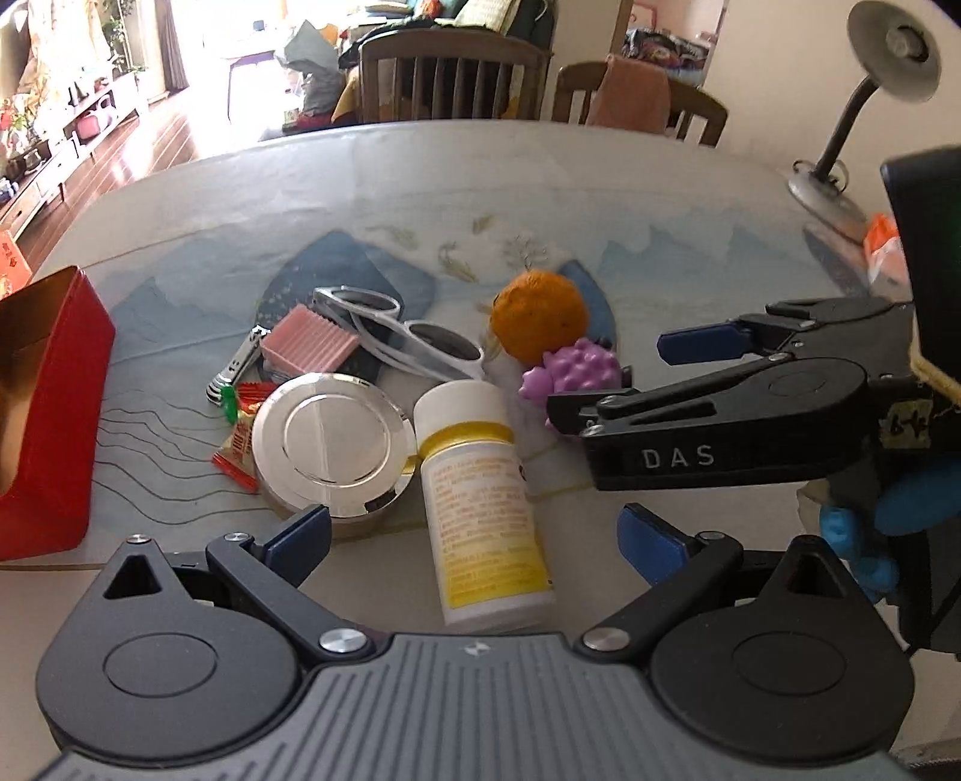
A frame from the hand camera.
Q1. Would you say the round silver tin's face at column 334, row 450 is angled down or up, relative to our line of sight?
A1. Up

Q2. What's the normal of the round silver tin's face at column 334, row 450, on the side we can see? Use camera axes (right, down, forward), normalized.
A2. x=0.35, y=-0.57, z=-0.75

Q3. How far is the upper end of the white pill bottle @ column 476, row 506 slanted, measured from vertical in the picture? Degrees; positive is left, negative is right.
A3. 9

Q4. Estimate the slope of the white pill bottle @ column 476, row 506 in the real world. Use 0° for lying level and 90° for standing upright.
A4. 1 degree

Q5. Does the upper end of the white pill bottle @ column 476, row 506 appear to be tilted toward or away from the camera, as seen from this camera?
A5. Away from the camera

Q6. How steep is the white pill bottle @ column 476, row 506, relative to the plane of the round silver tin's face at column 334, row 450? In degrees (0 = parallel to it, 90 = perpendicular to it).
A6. 2 degrees

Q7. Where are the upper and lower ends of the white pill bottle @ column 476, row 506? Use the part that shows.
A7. column 457, row 380 and column 496, row 631

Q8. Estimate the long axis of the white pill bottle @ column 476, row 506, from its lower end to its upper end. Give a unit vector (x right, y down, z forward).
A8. x=-0.15, y=-0.80, z=0.58

